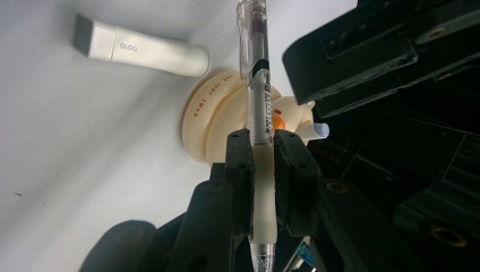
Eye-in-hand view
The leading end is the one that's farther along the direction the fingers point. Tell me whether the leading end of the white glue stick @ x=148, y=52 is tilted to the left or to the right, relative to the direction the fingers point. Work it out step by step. Ends: right x=210, y=65; left x=73, y=35
Axis, left to right (right, down, forward): (0.55, -0.09, 0.83)
Fingers: (-0.01, -0.31, 0.95)
Result: To the right
